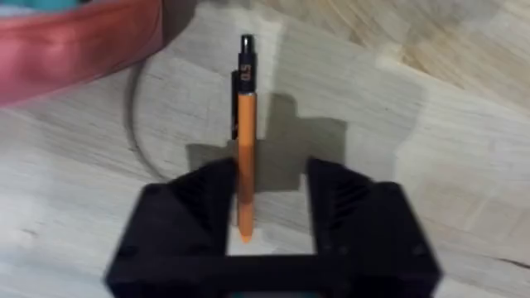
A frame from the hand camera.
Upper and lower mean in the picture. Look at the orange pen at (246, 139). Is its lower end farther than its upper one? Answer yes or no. Yes.
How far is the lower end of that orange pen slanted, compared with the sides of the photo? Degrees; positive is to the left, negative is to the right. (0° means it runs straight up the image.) 0
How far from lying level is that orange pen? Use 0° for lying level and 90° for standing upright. 0°.
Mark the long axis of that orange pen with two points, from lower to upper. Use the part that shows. (245, 242) and (246, 35)
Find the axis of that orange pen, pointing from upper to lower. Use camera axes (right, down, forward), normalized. [-0.03, 0.91, 0.41]
